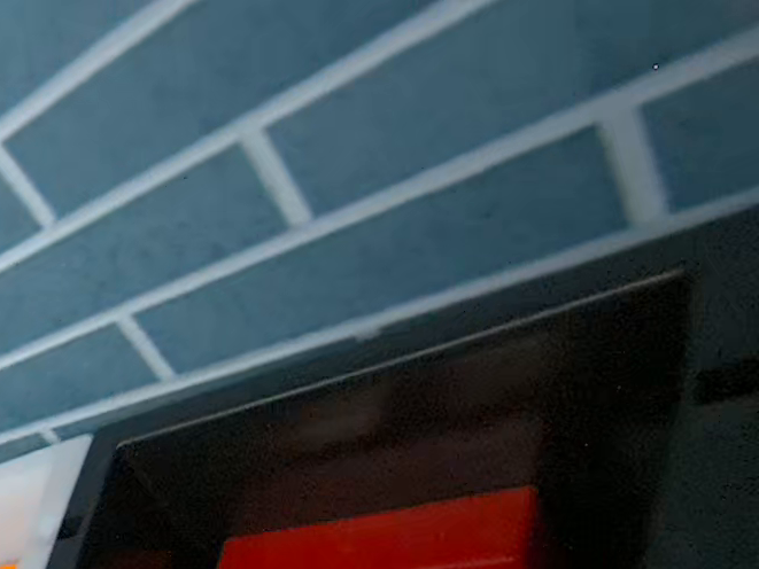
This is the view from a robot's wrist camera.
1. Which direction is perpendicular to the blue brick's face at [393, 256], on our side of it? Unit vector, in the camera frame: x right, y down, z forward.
(-0.10, 0.71, -0.70)
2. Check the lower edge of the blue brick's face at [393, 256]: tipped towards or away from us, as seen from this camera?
Away from us.
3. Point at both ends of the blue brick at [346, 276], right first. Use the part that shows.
[622, 180] and [144, 347]
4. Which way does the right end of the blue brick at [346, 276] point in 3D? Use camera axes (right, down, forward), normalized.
(0.92, -0.20, -0.34)
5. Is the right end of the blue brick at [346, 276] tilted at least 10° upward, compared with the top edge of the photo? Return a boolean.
True
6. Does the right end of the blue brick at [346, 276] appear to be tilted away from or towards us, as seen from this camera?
Towards us.
